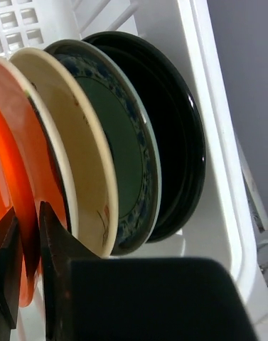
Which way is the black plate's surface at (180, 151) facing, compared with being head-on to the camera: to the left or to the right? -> Left
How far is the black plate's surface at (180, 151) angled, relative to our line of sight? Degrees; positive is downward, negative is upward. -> 8
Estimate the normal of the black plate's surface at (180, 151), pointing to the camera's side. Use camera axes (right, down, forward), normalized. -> x=-0.31, y=0.20, z=-0.93
